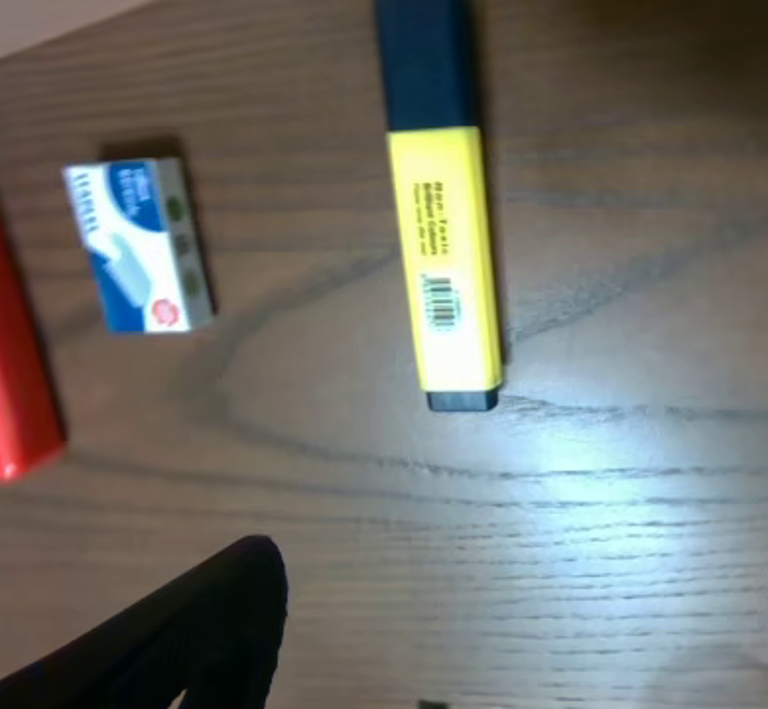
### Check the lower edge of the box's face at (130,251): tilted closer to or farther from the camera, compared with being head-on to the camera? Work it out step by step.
Normal (right, down, forward): [-0.35, 0.31, -0.89]
Result: Farther from the camera.

